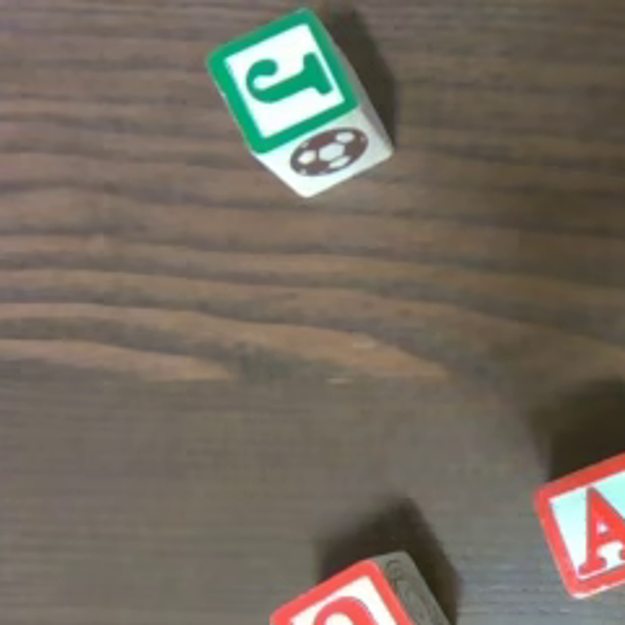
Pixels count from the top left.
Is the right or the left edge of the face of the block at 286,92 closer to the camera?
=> Right.
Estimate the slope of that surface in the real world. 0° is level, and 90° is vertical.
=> 1 degree.
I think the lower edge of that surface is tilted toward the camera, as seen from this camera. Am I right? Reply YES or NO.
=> YES
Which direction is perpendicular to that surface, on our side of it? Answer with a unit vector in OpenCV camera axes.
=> x=-0.36, y=-0.19, z=-0.91
